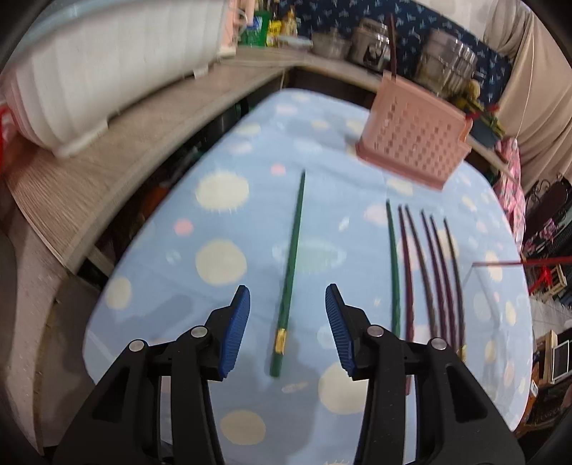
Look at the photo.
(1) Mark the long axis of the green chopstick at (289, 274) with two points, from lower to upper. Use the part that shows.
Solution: (274, 377) and (303, 170)
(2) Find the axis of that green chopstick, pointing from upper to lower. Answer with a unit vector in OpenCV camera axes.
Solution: (-0.13, 0.81, -0.57)
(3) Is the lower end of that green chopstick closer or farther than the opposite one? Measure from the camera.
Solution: Closer.
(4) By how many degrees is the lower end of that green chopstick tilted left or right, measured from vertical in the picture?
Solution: Left by 8°.
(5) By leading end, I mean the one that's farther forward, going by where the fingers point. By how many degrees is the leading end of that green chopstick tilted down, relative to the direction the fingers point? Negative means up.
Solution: -39
